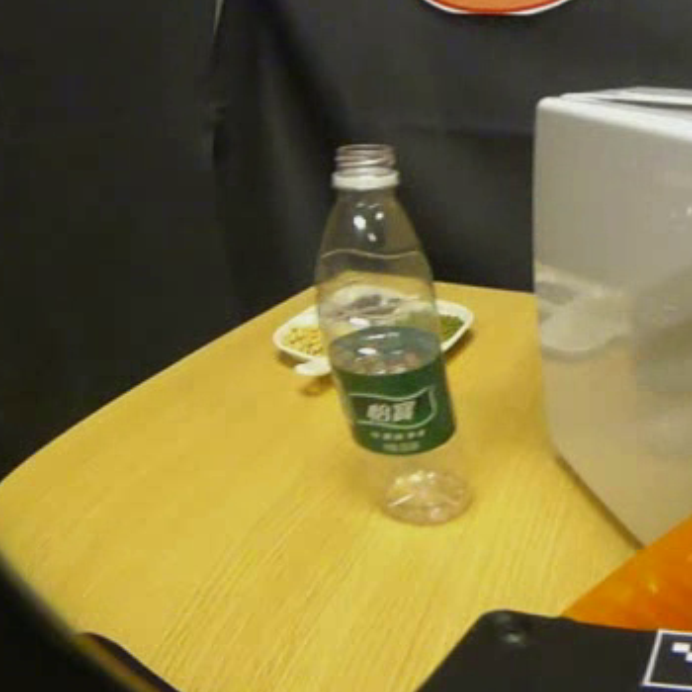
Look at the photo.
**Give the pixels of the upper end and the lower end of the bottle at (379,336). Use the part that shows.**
(361,144) and (432,523)

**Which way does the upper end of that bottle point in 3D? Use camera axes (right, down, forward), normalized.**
x=-0.15, y=-0.95, z=-0.27

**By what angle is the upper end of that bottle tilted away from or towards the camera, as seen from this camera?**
17° towards

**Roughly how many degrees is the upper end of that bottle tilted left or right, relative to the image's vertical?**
11° left

